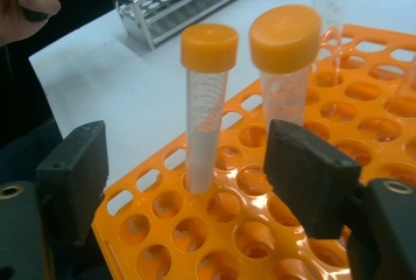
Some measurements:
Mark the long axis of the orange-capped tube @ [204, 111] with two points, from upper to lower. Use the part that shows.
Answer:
[211, 23] and [198, 193]
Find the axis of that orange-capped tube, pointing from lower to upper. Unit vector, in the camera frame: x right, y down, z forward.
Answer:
x=0.07, y=-0.71, z=-0.70
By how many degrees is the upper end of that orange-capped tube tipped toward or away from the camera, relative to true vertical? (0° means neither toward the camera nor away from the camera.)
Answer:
1 deg away
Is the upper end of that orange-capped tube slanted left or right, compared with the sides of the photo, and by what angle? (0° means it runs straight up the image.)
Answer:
4 deg right
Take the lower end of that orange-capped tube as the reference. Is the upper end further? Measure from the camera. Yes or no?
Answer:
no
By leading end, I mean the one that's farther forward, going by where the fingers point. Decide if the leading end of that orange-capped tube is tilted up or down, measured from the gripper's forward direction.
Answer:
down
